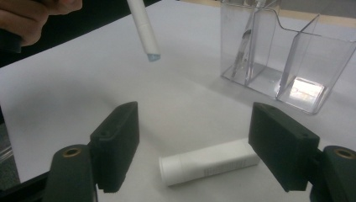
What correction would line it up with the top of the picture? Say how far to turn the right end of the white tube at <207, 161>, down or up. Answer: Turn it 13° down
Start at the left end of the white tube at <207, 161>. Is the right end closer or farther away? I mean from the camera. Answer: Farther away
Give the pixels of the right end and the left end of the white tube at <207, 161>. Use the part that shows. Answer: <256, 150> and <160, 172>
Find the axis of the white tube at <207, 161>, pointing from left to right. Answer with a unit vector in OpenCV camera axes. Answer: (0.98, -0.19, 0.11)
